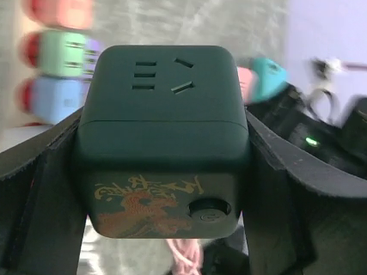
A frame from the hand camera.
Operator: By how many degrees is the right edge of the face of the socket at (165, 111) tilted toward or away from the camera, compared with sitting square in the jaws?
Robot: Away by 1°
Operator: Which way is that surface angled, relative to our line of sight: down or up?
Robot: Up
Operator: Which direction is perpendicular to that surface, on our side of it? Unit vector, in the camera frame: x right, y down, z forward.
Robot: x=0.02, y=-0.60, z=-0.80
